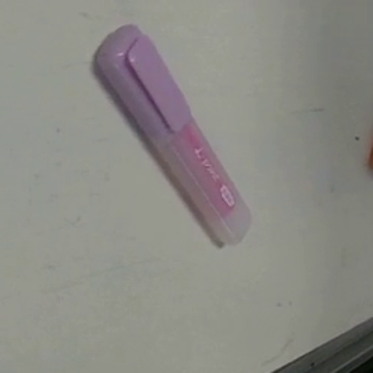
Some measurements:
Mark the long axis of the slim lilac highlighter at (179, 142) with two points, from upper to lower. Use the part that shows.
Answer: (111, 34) and (240, 240)
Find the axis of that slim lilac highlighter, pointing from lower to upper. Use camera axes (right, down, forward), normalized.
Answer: x=-0.47, y=-0.69, z=-0.55
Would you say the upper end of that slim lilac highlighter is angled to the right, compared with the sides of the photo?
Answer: Nope
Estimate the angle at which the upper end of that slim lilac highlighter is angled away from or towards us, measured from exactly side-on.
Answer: 31 deg towards
